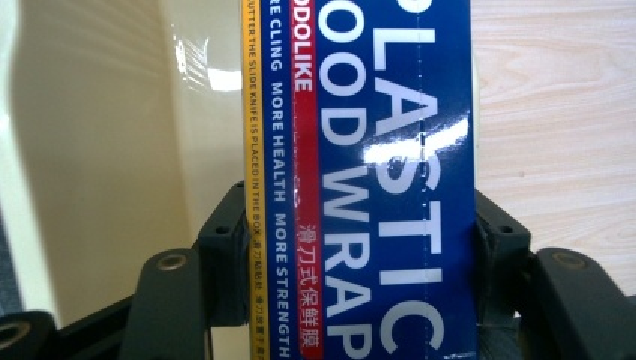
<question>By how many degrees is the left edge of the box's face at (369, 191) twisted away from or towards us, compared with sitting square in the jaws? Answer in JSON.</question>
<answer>{"direction": "towards", "degrees": 1}</answer>
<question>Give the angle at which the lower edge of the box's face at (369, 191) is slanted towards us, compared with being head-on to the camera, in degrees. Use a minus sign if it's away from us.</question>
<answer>-3</answer>
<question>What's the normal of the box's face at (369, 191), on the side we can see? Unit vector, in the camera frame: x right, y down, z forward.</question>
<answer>(0.02, 0.02, -1.00)</answer>
